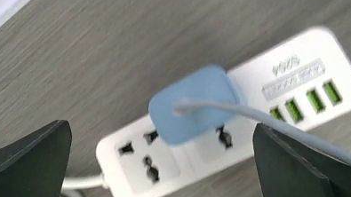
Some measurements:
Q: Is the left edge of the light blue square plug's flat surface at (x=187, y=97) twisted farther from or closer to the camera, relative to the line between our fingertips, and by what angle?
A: 18° farther from the camera
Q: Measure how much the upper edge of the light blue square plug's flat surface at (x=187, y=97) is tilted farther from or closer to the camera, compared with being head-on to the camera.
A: 1° closer to the camera
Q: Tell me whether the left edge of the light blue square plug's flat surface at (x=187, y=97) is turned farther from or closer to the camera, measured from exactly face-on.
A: farther from the camera
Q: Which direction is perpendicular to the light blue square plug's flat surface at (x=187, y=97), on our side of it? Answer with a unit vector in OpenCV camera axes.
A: [-0.28, 0.02, -0.96]
